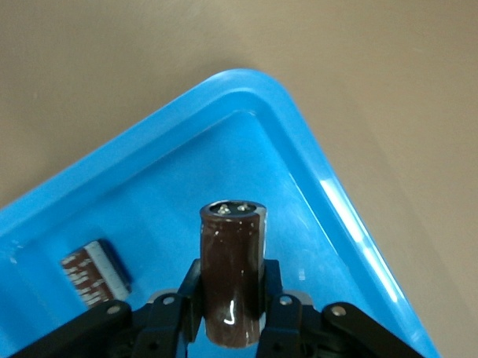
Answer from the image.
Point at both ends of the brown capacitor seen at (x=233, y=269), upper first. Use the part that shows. (x=235, y=200) and (x=230, y=347)
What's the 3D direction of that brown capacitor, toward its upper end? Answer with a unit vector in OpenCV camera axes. (0.04, -0.99, -0.12)
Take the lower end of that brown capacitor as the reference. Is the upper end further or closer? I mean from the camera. closer
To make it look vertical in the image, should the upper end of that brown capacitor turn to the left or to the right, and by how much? turn it 2° left
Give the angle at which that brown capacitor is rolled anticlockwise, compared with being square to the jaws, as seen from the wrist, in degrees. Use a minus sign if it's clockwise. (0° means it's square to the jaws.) -4
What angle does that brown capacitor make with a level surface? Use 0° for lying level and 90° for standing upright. 2°
